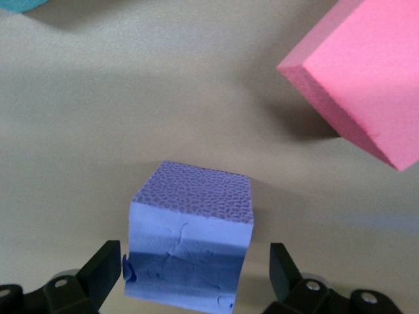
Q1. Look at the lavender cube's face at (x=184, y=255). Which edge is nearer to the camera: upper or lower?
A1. upper

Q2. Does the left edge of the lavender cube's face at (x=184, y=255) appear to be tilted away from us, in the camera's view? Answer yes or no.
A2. yes

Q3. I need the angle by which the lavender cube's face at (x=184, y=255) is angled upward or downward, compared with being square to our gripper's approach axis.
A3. 13° down

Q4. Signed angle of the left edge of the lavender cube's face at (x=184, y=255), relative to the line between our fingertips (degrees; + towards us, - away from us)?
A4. -6

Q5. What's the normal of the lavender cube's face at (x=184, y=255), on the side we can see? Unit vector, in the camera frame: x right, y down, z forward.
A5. (-0.11, 0.31, -0.95)

